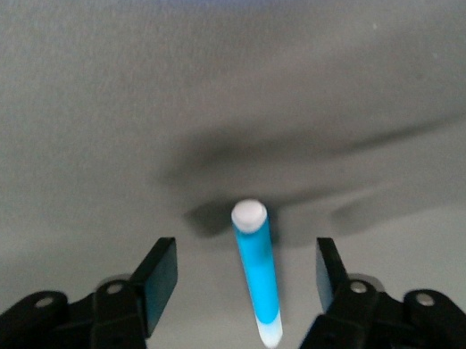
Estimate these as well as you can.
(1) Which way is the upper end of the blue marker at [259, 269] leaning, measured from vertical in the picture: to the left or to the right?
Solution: to the left
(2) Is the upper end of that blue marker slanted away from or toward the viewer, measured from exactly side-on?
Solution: toward the viewer
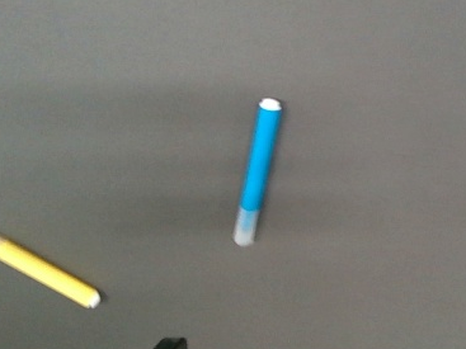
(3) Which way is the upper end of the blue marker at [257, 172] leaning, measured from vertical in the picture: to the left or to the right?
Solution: to the right
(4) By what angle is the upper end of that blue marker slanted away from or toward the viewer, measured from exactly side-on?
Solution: toward the viewer by 27 degrees
